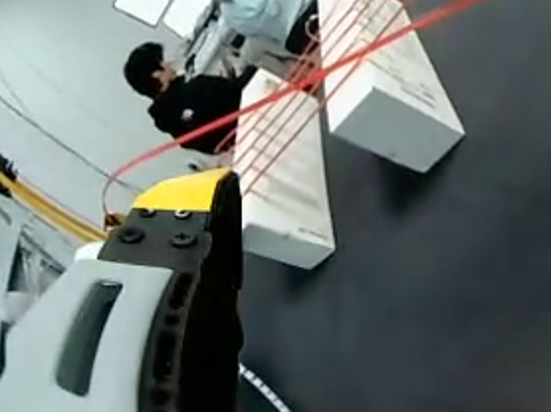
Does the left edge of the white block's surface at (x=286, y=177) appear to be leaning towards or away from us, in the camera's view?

towards

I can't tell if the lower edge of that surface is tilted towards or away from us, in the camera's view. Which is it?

towards

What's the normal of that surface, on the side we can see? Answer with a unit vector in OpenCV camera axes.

(0.48, -0.52, -0.71)

